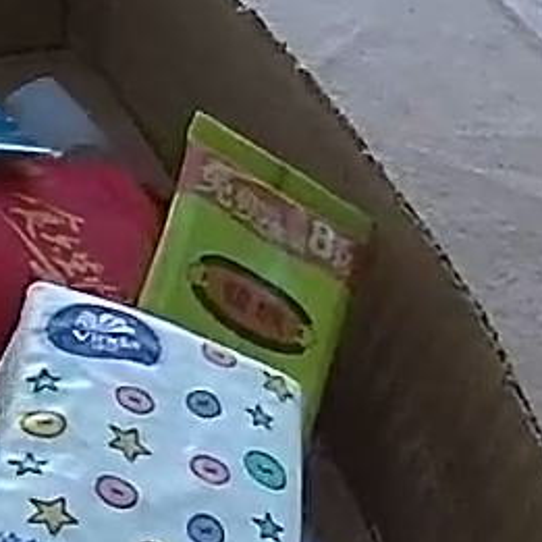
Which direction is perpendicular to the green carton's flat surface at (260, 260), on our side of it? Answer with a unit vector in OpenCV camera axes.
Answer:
x=0.44, y=-0.51, z=-0.74
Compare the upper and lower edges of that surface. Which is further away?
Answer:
upper
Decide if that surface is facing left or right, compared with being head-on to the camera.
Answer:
right
